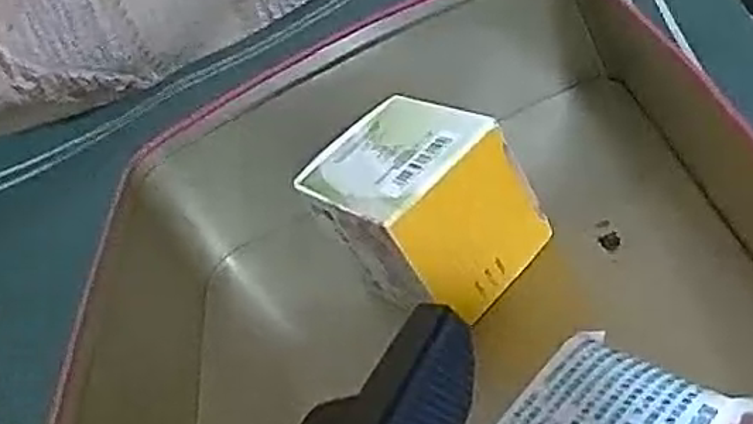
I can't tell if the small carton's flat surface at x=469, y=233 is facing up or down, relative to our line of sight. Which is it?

Down

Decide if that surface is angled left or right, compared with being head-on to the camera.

Right

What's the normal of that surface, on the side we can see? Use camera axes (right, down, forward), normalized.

[0.50, 0.27, -0.82]

